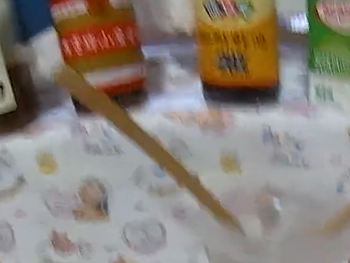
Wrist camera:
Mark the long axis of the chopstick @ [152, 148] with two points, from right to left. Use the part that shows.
[241, 235] and [56, 70]
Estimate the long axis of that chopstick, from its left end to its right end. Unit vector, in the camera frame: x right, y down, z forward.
(0.61, 0.64, 0.47)
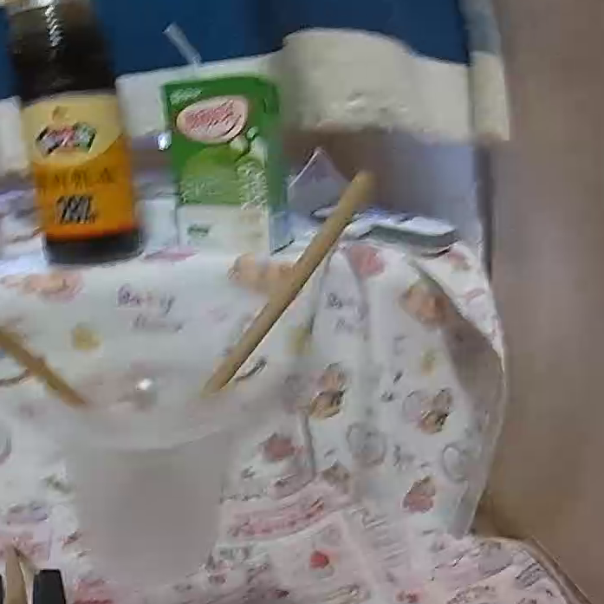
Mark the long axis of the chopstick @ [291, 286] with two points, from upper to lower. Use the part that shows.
[370, 174] and [206, 396]
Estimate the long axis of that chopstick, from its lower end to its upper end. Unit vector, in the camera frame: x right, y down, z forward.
(0.62, -0.78, -0.08)
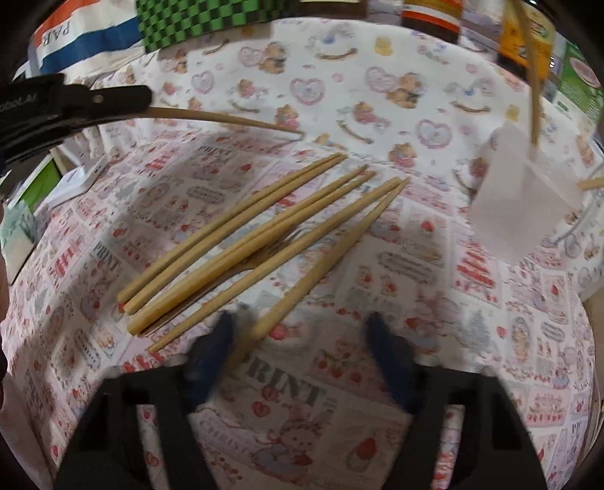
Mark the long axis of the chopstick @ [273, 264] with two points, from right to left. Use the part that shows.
[399, 178] and [149, 350]
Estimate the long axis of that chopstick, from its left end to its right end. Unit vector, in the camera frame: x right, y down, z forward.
(0.76, -0.52, 0.40)
